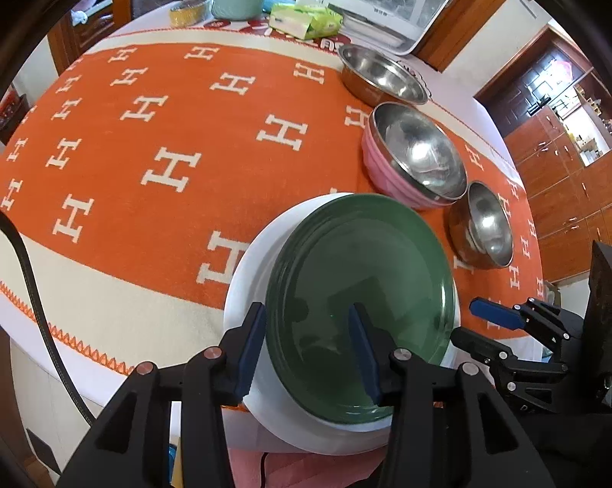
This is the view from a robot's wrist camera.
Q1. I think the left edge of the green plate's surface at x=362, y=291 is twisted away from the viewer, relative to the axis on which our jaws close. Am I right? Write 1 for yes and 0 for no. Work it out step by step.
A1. Normal (right, down, forward): (0.39, -0.28, -0.88)
Line between the fingertips: (1.00, 0.01, 0.02)
Result: 0

